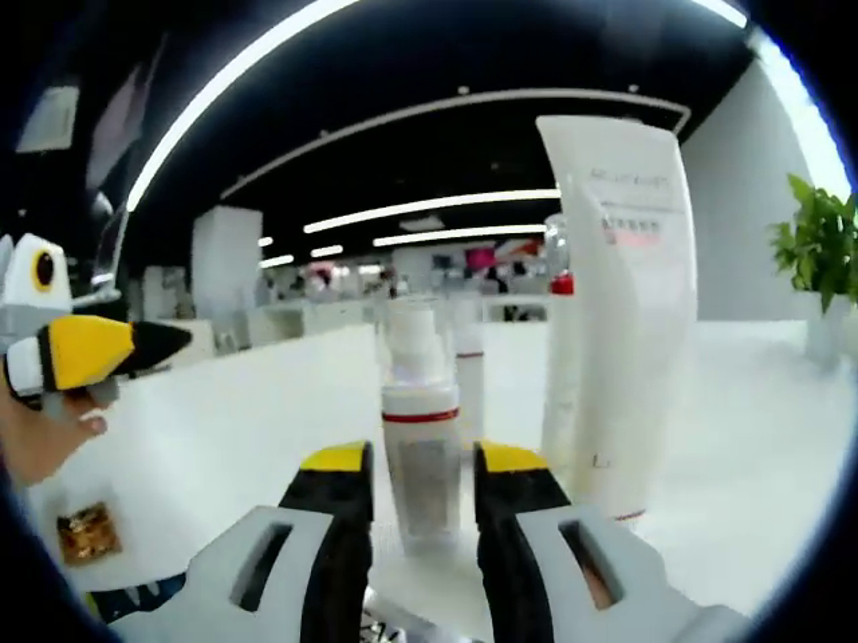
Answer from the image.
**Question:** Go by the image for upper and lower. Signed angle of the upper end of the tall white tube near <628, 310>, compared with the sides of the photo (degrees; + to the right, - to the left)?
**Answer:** -1

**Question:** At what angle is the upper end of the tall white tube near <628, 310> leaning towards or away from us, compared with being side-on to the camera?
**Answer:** towards by 5 degrees

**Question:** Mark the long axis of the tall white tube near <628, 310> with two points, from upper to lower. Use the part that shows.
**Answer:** <588, 107> and <598, 515>

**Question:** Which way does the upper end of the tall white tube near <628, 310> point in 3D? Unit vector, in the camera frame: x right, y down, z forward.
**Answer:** [-0.07, -1.00, -0.07]

